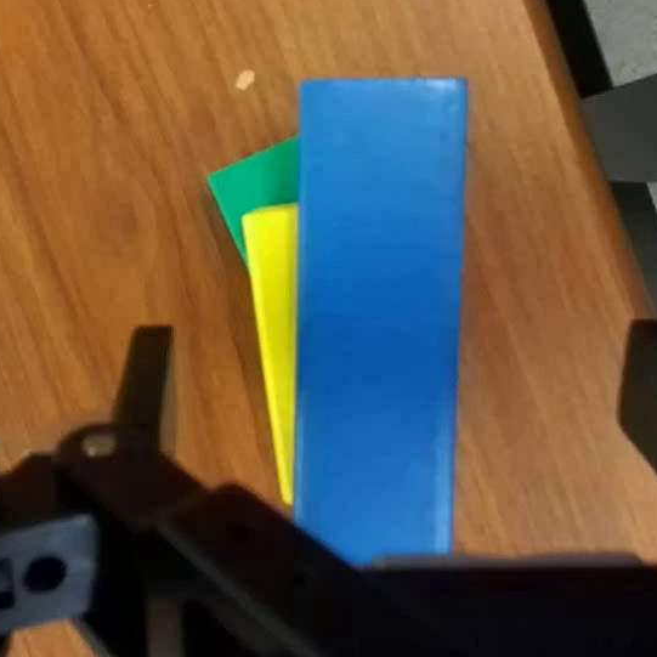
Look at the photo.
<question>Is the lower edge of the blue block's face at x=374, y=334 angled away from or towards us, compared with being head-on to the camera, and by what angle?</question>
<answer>Away by 8°.</answer>
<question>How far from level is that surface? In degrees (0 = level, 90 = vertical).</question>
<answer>3°.</answer>
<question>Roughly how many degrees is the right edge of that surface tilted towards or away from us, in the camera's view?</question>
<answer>Towards by 1°.</answer>
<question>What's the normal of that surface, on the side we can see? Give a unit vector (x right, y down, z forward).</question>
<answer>[-0.06, 0.13, -0.99]</answer>
